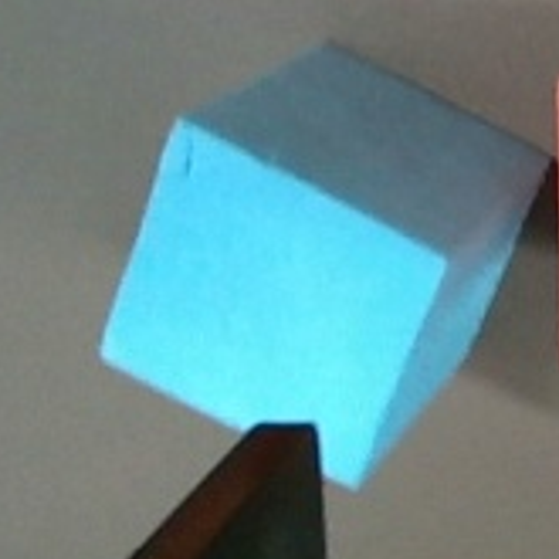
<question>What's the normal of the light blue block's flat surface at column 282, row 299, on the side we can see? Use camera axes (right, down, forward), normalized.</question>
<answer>[-0.47, 0.38, -0.80]</answer>
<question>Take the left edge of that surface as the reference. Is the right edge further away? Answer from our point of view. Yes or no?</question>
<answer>No</answer>
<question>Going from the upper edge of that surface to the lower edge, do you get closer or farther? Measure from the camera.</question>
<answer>Farther</answer>
